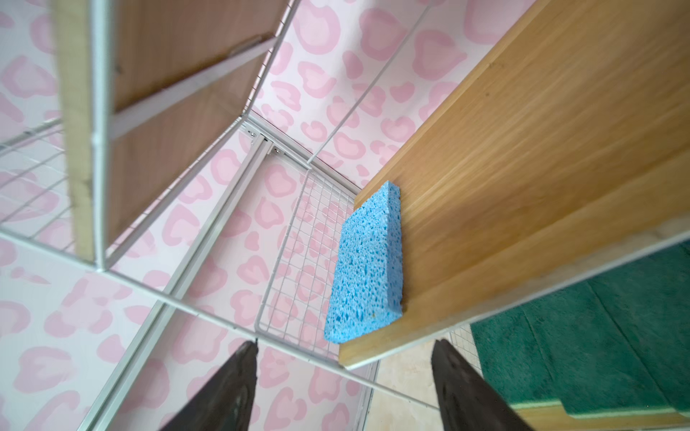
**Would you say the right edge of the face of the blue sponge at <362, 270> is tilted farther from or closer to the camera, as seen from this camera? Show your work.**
Normal (right, down, forward): [-0.81, -0.48, -0.34]
Result: closer to the camera

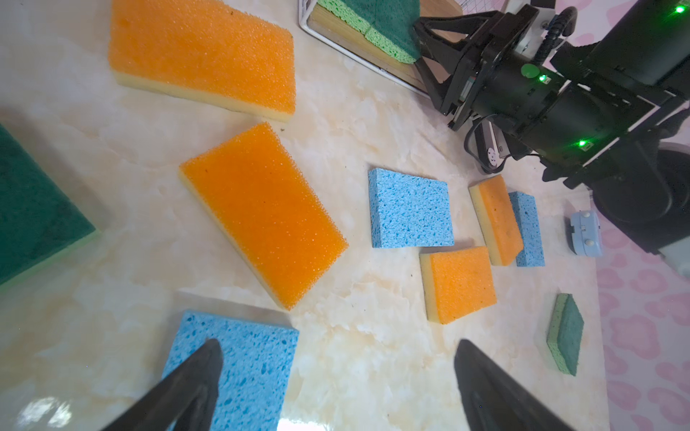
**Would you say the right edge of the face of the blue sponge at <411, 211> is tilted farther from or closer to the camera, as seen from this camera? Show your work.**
Normal (right, down, forward): [0.56, -0.16, -0.82]
Result: farther from the camera

